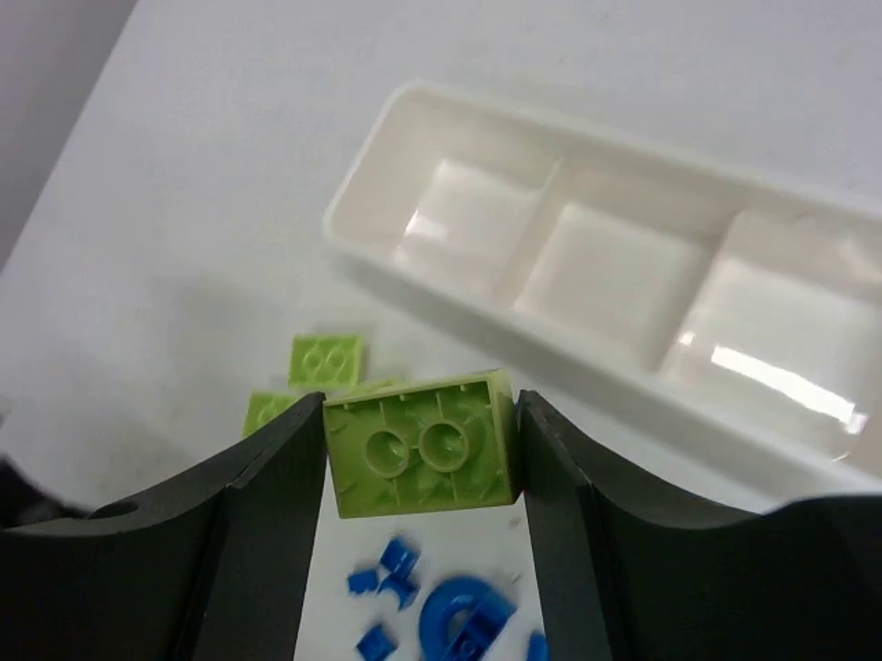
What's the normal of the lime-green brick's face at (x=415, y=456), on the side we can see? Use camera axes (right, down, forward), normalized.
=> x=-0.34, y=-0.03, z=-0.94
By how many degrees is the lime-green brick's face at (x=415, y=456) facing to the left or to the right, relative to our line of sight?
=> Left by 23°.
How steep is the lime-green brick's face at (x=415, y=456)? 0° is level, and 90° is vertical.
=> 13°.
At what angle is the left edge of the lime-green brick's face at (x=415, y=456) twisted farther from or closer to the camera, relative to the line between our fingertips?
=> Farther by 19°.
